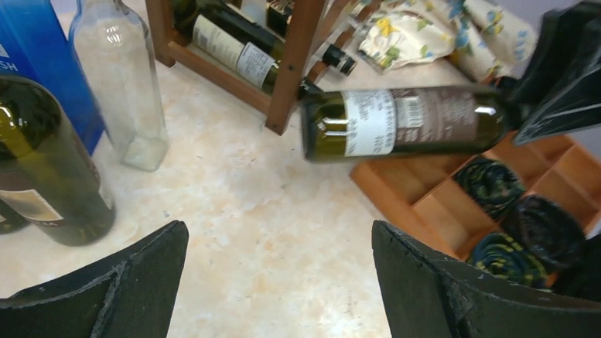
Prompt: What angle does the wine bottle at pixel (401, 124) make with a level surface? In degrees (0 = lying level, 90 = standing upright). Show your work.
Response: Ends: right (524, 115); left (301, 130)
Axis, left to right (right, down, forward): x=0.99, y=-0.08, z=0.13
Up: x=0.24, y=-0.50, z=-0.83
Result: 9 degrees

